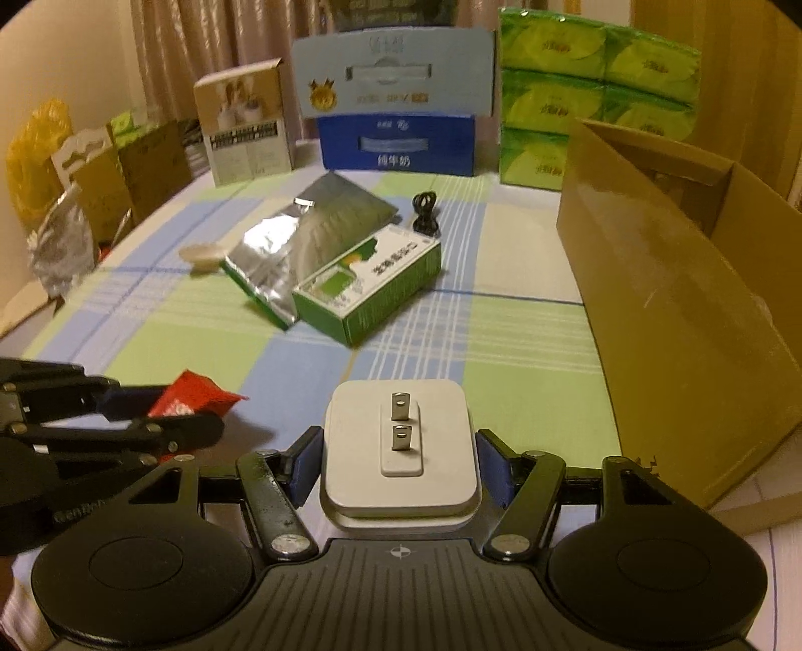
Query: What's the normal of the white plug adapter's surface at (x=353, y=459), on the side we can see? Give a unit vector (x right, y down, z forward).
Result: [-0.02, -0.71, -0.71]
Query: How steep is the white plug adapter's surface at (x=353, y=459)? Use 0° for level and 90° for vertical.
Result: 2°.
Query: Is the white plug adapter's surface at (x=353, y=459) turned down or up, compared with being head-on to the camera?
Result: Up.
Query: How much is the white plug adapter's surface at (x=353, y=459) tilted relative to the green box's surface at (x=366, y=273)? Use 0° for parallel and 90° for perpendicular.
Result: 2°.
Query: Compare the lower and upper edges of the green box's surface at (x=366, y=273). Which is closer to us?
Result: The lower edge.
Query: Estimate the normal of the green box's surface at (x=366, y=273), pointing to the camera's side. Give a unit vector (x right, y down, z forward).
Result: [-0.05, -0.71, -0.70]
